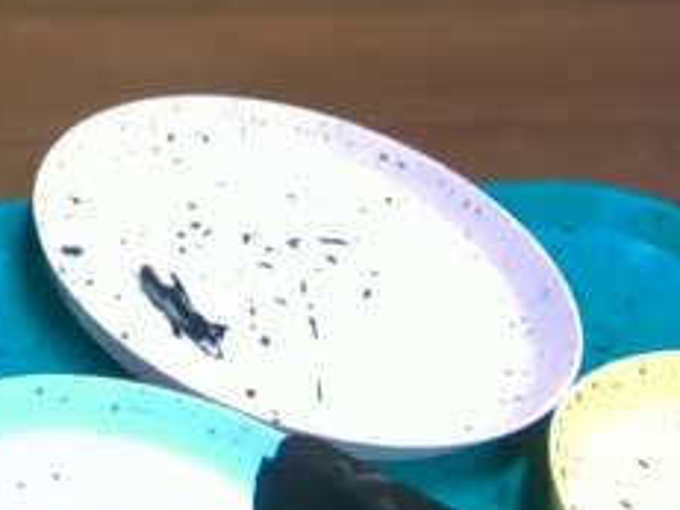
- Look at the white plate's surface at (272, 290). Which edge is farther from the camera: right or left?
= right
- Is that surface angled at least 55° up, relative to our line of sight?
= no
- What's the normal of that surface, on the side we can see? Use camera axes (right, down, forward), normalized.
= [0.33, -0.72, -0.61]
